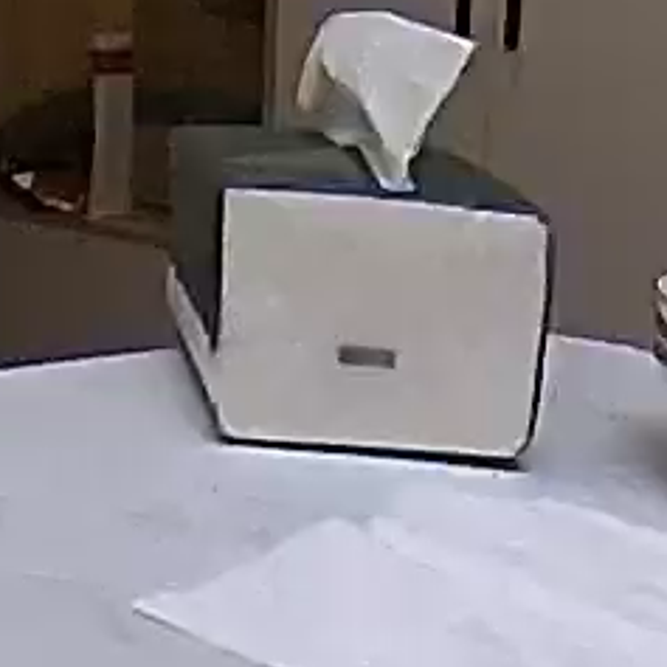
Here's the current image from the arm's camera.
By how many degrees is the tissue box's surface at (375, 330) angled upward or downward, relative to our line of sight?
12° down.

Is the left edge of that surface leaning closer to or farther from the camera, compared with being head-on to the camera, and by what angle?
9° closer.

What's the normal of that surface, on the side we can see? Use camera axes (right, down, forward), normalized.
x=0.14, y=0.20, z=-0.97

